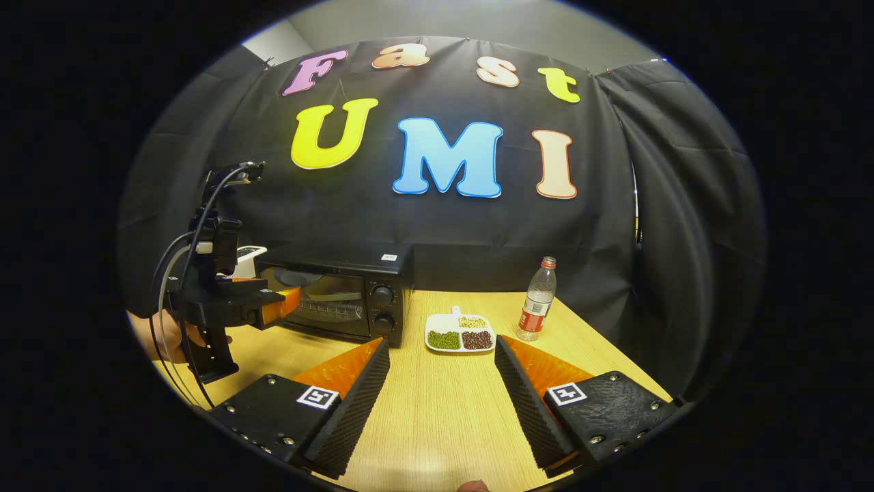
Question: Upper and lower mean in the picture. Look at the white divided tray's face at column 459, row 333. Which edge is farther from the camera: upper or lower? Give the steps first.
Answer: Normal (right, down, forward): [0.04, -0.97, -0.25]
Result: The upper edge.

